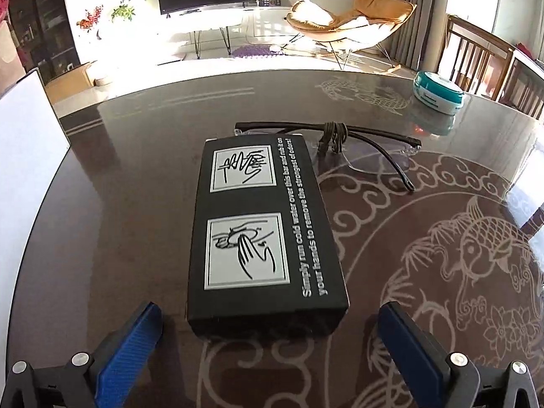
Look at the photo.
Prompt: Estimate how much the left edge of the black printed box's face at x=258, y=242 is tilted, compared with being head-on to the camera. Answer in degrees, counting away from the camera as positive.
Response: 4

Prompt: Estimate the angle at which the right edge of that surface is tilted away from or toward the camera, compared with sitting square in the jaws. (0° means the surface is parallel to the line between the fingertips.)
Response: 2 deg toward

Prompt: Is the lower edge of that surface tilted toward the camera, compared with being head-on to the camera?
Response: Yes

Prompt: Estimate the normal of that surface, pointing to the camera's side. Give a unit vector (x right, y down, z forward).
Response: [-0.01, -0.63, -0.77]

